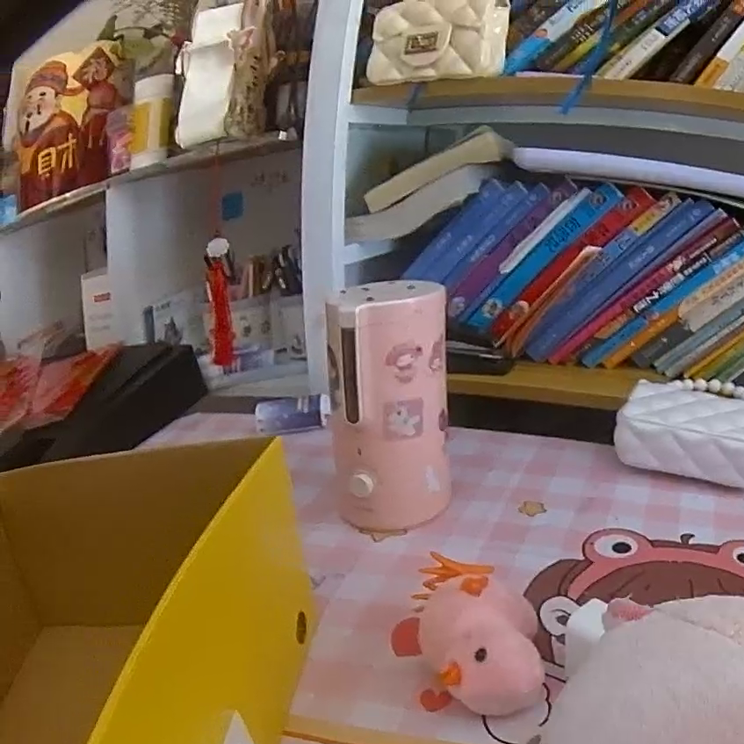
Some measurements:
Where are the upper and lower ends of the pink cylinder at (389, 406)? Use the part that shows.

(387, 281) and (399, 530)

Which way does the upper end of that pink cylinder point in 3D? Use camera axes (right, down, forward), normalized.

[-0.08, -0.96, -0.28]

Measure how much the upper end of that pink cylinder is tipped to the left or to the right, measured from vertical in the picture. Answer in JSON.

{"direction": "left", "degrees": 3}

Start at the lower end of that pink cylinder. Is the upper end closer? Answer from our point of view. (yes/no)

yes

